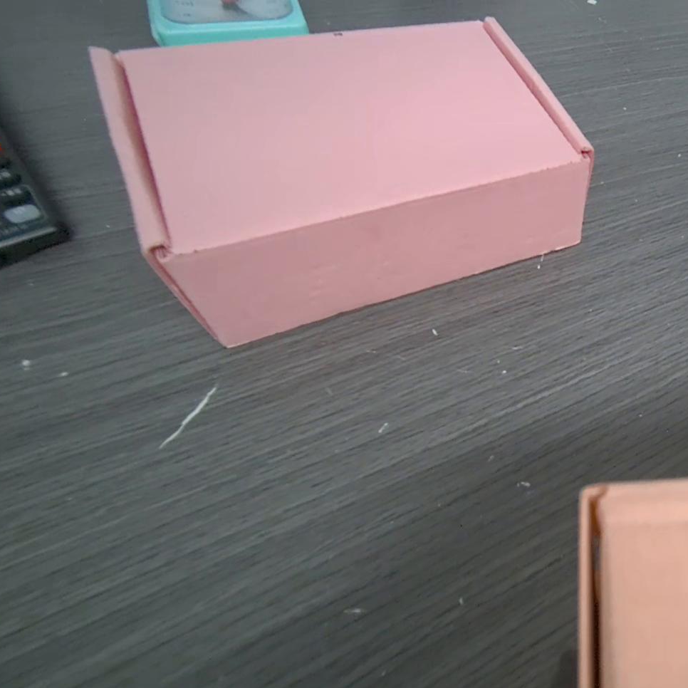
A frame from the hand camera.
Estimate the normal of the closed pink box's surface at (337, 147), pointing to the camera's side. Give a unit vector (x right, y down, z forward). x=-0.23, y=-0.58, z=-0.78
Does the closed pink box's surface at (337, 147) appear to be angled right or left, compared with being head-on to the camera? left
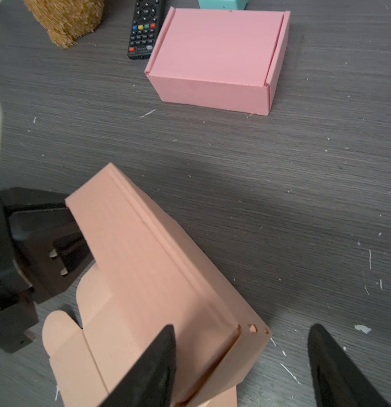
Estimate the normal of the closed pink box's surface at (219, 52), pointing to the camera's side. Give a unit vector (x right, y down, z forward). x=-0.35, y=-0.29, z=-0.89
